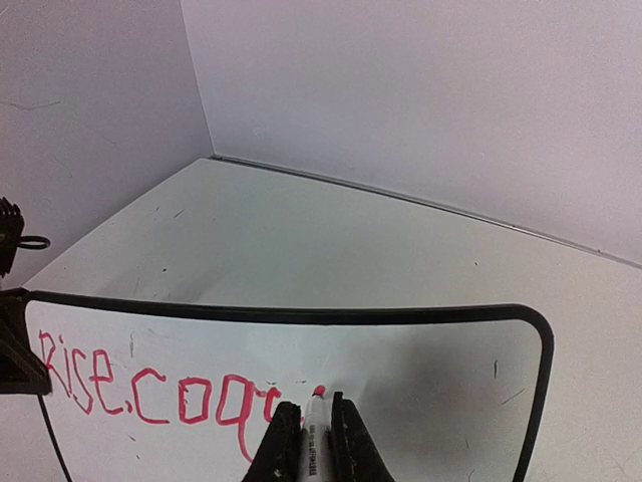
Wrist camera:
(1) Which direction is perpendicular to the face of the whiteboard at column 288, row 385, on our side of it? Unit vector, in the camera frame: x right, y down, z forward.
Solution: (-0.16, 0.05, -0.99)
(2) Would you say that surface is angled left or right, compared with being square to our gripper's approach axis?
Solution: Left
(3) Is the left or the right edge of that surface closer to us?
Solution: Right
